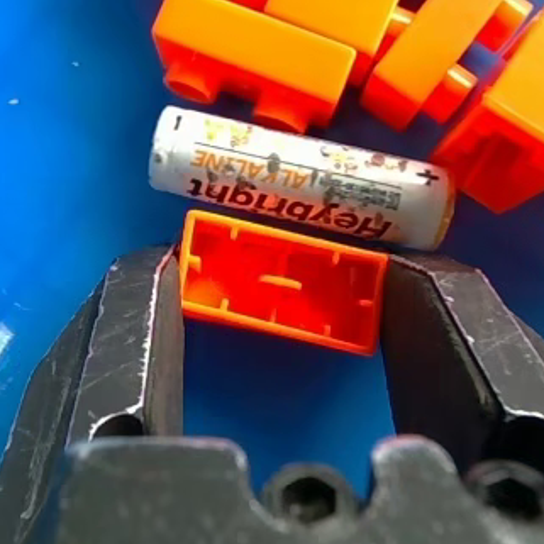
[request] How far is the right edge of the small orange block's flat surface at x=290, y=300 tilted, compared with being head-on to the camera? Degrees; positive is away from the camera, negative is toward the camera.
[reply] 5
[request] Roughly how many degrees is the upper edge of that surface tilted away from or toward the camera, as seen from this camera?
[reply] 2° toward
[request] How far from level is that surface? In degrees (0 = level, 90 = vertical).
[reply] 6°
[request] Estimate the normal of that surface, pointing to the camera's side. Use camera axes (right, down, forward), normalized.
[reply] (0.06, 0.00, -1.00)
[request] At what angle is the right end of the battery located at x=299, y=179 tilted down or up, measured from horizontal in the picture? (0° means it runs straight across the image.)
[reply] 13° down
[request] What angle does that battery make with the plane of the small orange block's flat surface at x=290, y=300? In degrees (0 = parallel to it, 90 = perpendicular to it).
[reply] 2°
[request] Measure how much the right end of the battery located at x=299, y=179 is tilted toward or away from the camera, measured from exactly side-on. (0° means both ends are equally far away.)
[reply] 2° away
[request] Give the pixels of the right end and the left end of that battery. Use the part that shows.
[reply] x=451, y=215 and x=152, y=145
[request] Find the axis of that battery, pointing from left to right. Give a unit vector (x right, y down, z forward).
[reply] (0.97, 0.23, 0.02)
